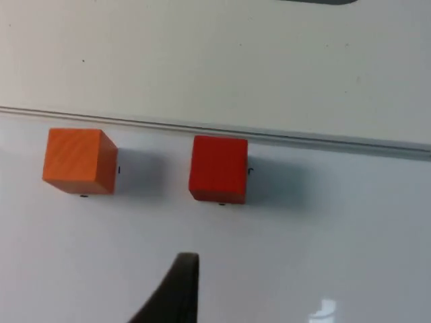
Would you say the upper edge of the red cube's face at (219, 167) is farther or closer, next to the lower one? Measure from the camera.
Farther.
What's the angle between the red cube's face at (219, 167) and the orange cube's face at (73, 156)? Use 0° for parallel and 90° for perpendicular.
1°.
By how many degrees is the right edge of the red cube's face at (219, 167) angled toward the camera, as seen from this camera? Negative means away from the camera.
5
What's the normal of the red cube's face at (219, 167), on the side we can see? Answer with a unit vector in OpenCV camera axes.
[-0.10, -0.30, -0.95]
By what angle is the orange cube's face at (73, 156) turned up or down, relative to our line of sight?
Up by 20°.
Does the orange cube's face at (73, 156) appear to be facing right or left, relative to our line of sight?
Left.
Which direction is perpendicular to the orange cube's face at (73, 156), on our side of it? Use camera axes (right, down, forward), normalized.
[-0.08, -0.31, -0.95]
